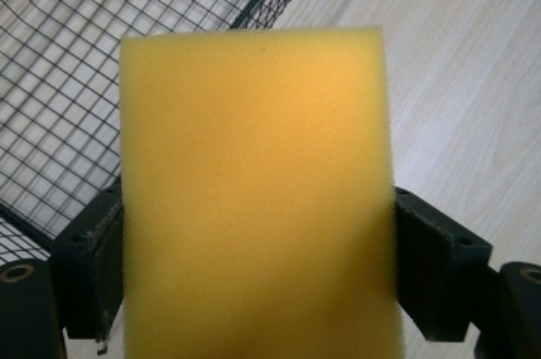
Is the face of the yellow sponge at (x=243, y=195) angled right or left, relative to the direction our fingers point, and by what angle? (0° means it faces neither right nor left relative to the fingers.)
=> Left by 1 degree
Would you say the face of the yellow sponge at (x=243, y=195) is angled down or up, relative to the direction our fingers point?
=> Up
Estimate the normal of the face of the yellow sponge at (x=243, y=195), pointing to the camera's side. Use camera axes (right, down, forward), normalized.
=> x=0.12, y=-0.02, z=-0.99
